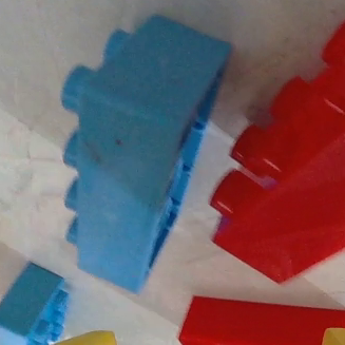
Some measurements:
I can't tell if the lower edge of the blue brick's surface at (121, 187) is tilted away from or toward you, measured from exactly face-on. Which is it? away
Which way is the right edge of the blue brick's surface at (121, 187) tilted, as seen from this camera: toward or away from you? toward
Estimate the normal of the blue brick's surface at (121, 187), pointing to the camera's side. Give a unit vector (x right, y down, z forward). [-0.38, 0.65, -0.66]
